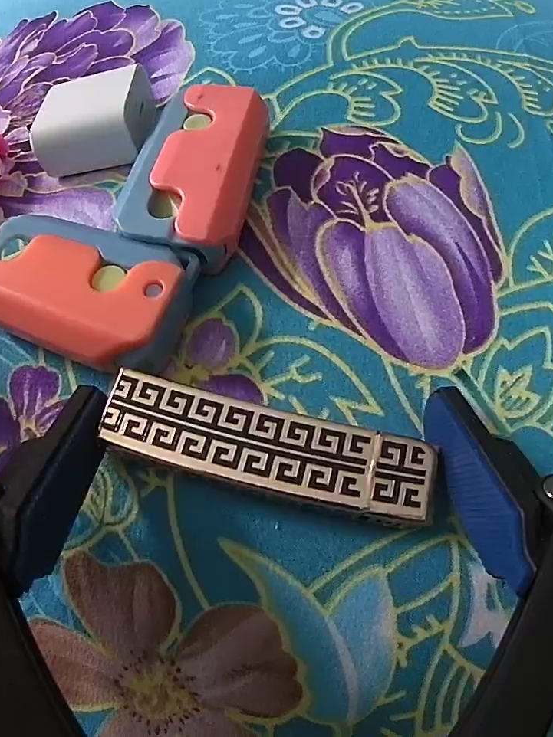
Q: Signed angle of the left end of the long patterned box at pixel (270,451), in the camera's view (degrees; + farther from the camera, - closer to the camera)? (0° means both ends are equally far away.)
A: 2
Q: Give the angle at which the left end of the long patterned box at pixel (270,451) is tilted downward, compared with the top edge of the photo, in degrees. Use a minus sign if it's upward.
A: -15
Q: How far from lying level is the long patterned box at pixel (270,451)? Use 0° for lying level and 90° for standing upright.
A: 4 degrees
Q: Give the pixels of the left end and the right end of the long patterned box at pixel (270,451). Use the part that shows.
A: (107,398) and (437,488)
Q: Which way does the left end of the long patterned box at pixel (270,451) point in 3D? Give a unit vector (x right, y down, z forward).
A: [-0.96, -0.26, 0.06]
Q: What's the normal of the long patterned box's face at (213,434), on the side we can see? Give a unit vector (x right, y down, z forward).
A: [0.07, -0.35, -0.93]
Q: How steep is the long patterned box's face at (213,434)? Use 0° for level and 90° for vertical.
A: 7 degrees
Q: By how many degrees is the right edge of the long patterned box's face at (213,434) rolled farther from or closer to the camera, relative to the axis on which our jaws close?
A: 2 degrees farther
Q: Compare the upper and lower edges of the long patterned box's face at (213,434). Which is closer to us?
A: lower
